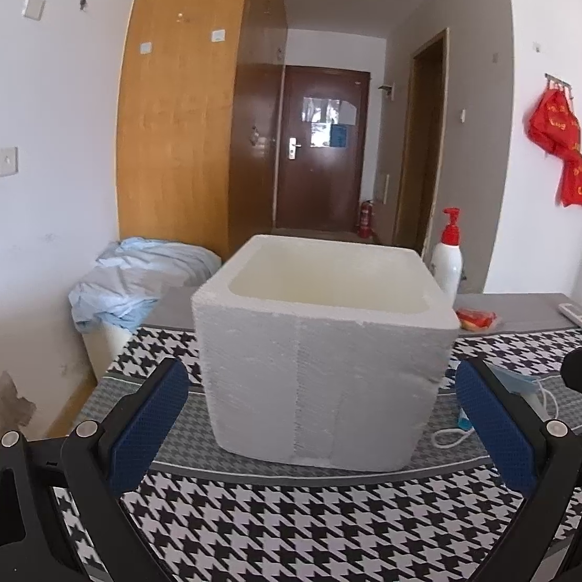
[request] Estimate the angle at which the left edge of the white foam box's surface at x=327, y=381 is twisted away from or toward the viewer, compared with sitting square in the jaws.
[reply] Away by 5°.
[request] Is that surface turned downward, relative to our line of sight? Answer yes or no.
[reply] Yes.
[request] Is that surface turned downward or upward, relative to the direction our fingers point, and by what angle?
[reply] Down by 5°.
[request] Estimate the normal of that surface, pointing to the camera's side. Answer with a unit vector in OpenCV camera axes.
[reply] (-0.16, 0.41, -0.90)
